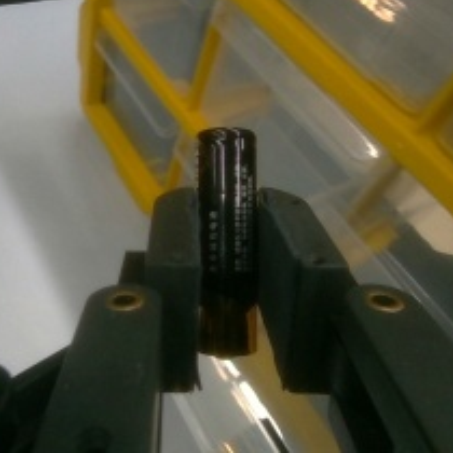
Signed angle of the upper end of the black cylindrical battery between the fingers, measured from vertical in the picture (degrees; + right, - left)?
-1
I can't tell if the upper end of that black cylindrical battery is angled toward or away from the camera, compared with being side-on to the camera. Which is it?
toward
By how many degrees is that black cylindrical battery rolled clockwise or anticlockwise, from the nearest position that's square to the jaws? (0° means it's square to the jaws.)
anticlockwise by 2 degrees
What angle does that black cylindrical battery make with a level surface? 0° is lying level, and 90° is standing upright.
44 degrees
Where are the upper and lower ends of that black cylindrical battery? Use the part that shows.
x=226, y=127 and x=230, y=355
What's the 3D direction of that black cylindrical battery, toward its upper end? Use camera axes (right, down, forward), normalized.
[-0.02, -0.98, -0.21]
